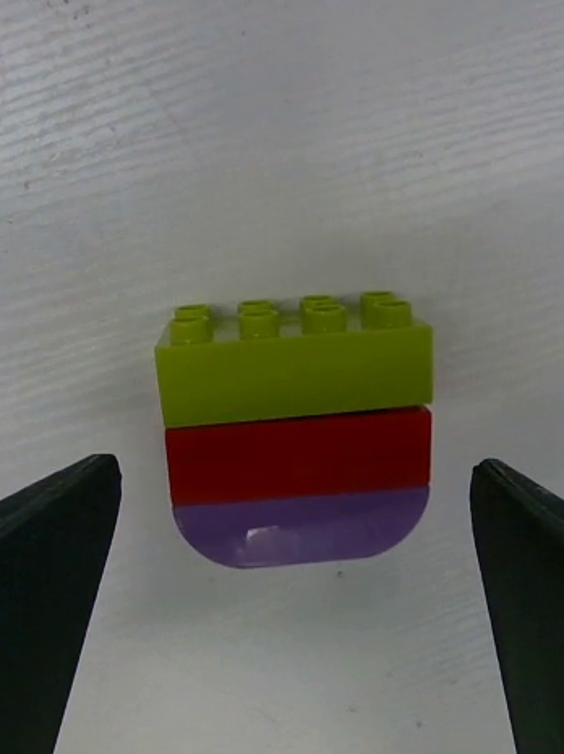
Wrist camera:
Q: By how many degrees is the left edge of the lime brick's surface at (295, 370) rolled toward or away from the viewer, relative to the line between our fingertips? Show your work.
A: Normal (right, down, forward): x=0.08, y=0.20, z=-0.98
Line between the fingertips: x=1.00, y=0.00, z=-0.05
Result: 8 deg toward the viewer
